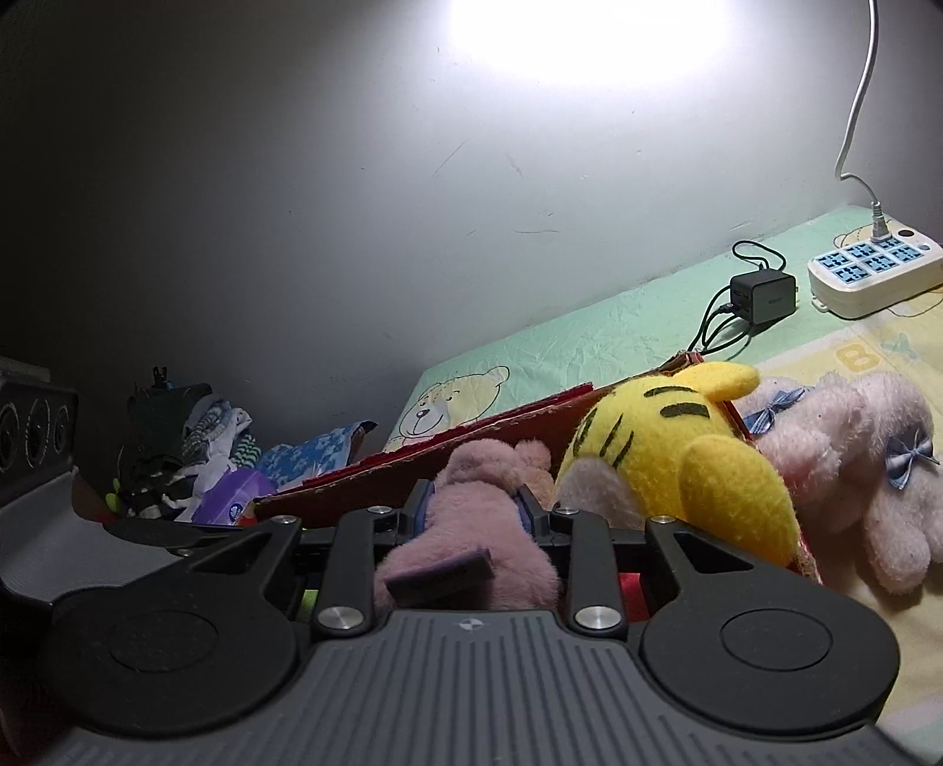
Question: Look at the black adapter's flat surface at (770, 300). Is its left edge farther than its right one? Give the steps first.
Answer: Normal (right, down, forward): (0.09, 0.37, -0.92)
Result: No

